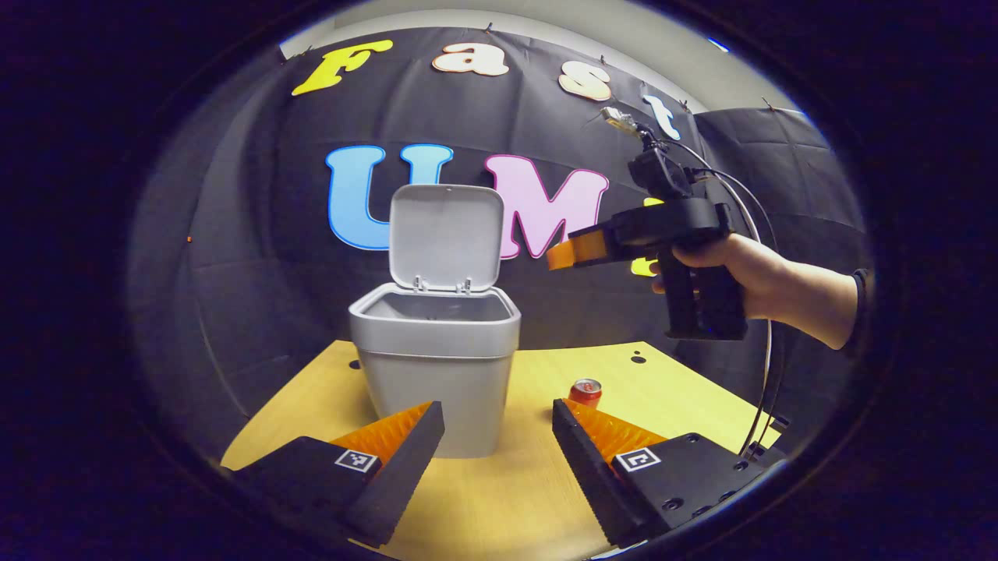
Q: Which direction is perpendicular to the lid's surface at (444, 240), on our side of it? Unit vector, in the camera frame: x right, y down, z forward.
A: [0.16, 0.30, -0.94]
